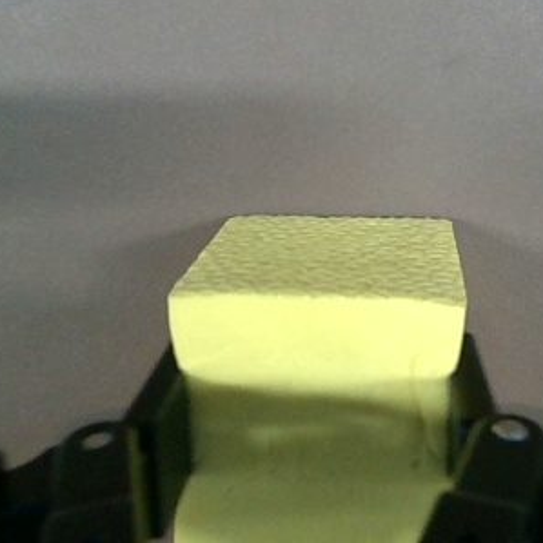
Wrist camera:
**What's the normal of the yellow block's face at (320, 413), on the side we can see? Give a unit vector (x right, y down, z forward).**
(-0.19, 0.33, -0.92)

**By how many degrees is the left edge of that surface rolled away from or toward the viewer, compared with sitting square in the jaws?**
Away by 4°

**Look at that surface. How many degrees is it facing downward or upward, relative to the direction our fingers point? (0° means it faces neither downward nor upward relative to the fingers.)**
0°

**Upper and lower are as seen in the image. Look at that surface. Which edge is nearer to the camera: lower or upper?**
Upper

